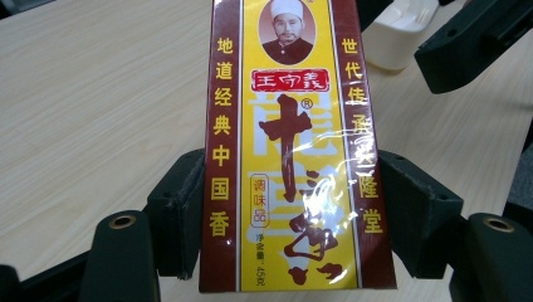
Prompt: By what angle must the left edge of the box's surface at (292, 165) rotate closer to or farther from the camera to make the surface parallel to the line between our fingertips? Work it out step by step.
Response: Normal (right, down, forward): (0.04, -0.30, -0.95)
Line between the fingertips: (1.00, 0.00, 0.00)
Result: Turn it farther from the camera by 2°

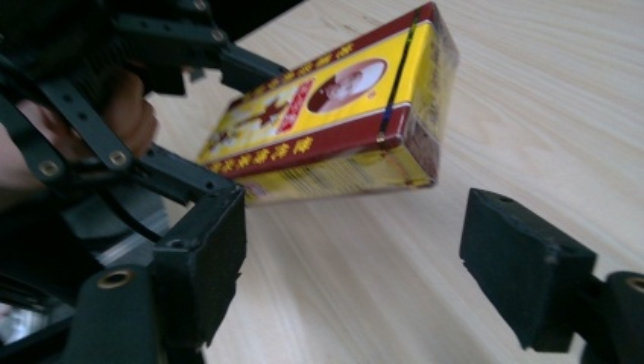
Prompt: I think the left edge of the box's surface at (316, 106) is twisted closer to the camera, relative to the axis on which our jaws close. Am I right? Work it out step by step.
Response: Normal (right, down, forward): (-0.60, -0.48, -0.64)
Line between the fingertips: (1.00, 0.01, 0.01)
Result: No

